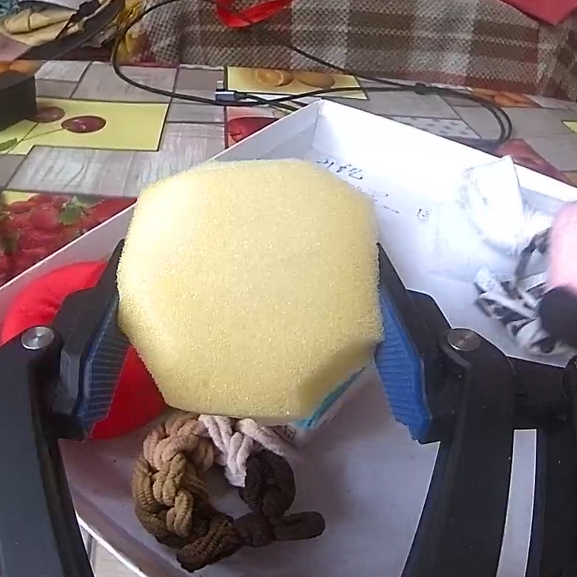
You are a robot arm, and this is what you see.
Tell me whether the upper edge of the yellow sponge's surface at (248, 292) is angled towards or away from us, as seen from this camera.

away

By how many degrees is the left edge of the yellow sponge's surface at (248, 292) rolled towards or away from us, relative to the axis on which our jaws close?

towards by 3 degrees

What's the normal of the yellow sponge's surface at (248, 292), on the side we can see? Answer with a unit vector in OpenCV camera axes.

x=0.14, y=-0.35, z=-0.93

